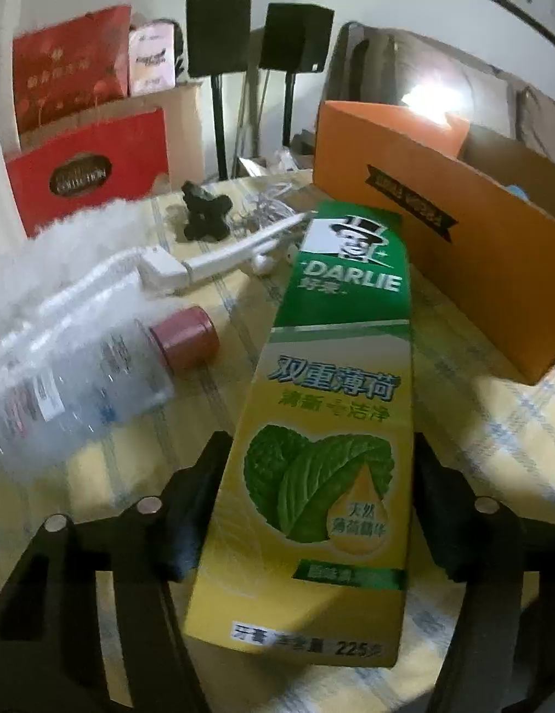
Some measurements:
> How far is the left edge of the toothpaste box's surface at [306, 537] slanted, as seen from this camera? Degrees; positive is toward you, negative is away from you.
0
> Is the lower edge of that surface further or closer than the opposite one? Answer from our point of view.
Closer.
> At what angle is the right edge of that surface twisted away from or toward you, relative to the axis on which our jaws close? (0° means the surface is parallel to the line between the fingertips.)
0°.
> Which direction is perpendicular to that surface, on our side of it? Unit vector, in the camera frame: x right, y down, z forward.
[-0.06, -0.71, -0.70]
